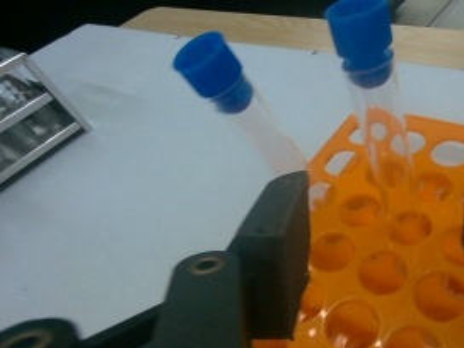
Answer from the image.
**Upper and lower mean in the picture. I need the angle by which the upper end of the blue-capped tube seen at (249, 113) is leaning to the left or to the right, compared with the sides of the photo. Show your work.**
Ends: upper (190, 42); lower (300, 175)
Result: 39 degrees left

